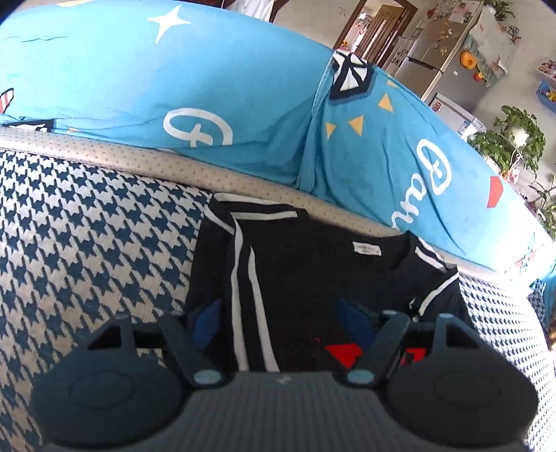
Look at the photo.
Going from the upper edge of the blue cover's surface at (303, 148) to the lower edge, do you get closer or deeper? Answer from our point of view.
deeper
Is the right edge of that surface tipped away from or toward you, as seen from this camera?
away
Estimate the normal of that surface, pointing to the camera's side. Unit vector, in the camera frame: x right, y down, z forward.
x=0.12, y=0.45, z=-0.89
